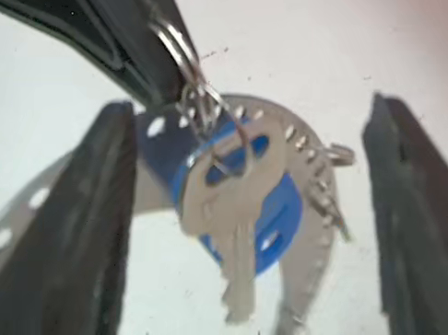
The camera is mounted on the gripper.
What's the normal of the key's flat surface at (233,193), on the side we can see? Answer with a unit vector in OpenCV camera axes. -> [0.38, 0.50, -0.78]
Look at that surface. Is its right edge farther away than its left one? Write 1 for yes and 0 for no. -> 1
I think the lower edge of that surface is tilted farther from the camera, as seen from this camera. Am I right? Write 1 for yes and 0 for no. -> 1
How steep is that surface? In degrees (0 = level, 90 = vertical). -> 73°
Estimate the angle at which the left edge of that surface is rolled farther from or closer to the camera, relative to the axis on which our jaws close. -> closer by 23°
